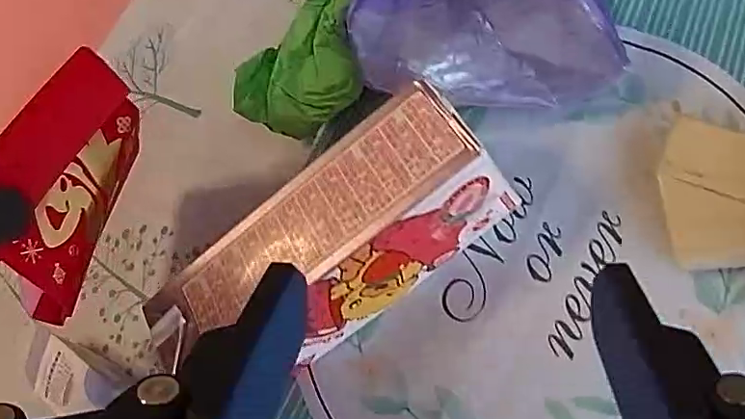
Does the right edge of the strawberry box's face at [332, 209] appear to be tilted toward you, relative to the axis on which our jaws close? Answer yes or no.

yes

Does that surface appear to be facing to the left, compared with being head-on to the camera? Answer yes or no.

yes

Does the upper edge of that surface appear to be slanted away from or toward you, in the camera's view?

away from me

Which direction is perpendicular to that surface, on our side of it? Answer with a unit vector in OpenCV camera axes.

[-0.44, -0.32, -0.84]

